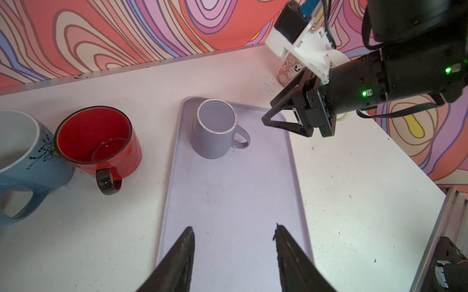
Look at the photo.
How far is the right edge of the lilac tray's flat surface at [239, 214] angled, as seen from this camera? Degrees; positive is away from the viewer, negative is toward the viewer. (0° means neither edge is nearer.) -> 16
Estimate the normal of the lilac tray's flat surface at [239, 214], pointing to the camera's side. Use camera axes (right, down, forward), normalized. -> x=0.25, y=-0.46, z=-0.85
